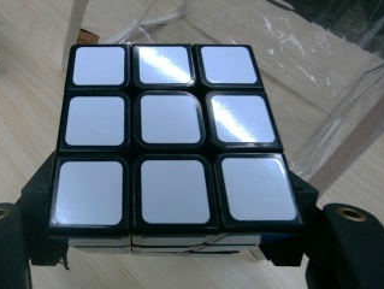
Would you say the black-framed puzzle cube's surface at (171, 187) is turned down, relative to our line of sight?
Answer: no
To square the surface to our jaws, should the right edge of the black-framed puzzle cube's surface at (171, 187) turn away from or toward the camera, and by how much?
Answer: turn it away from the camera by 1 degree
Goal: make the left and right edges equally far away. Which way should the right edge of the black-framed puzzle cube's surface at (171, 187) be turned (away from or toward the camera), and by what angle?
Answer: turn it toward the camera by 8 degrees
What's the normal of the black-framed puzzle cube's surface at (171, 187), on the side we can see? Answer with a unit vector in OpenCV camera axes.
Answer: x=0.19, y=-0.46, z=-0.87
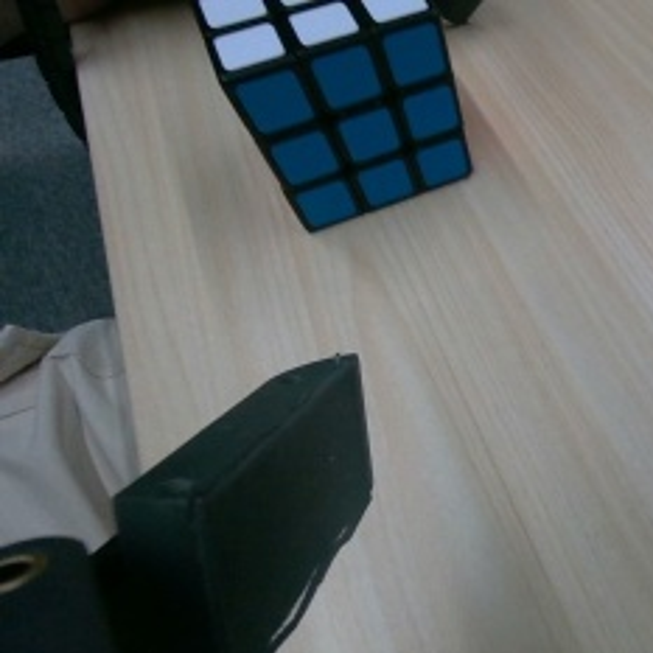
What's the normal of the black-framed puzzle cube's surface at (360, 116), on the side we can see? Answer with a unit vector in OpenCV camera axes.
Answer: x=0.25, y=0.75, z=-0.61
